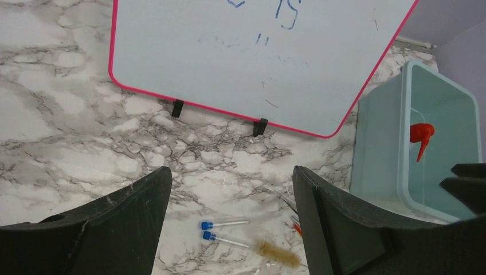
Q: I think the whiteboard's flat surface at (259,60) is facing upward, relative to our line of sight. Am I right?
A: no
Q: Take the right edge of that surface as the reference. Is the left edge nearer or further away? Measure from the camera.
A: nearer
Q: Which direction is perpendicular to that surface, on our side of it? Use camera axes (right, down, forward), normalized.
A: x=0.13, y=0.53, z=-0.83
